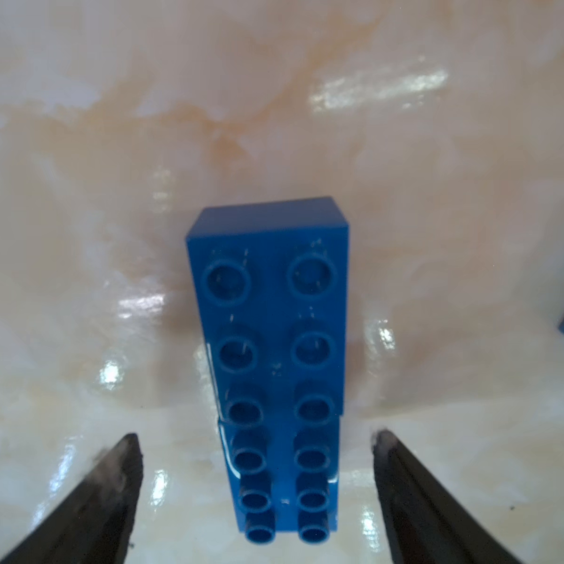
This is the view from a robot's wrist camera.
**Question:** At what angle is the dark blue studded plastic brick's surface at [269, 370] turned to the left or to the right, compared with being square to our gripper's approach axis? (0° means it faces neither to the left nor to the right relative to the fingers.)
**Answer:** 1° left

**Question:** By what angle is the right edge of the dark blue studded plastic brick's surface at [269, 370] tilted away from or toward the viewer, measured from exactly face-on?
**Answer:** 1° away

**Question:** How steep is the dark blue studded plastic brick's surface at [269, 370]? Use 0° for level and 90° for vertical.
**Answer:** 1°

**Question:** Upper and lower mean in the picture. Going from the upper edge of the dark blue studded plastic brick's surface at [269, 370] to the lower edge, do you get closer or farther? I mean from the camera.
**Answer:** farther

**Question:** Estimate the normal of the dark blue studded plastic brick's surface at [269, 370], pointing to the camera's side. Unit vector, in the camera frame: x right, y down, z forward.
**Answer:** x=0.06, y=0.44, z=-0.90

